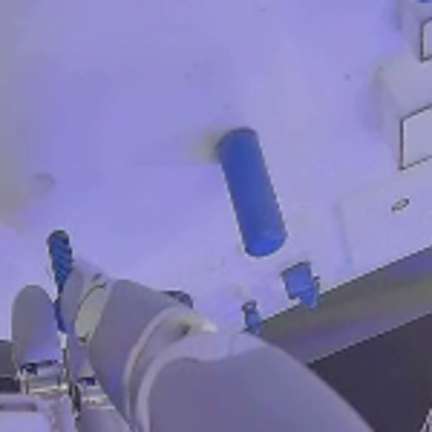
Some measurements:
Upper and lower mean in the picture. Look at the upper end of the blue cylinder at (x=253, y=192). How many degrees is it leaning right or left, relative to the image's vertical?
left by 19 degrees
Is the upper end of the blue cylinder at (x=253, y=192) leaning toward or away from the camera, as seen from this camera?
away from the camera
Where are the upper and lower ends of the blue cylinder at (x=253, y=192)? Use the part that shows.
(x=232, y=132) and (x=273, y=252)
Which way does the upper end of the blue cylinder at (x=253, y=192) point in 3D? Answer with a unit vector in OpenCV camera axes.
x=-0.31, y=-0.83, z=0.46
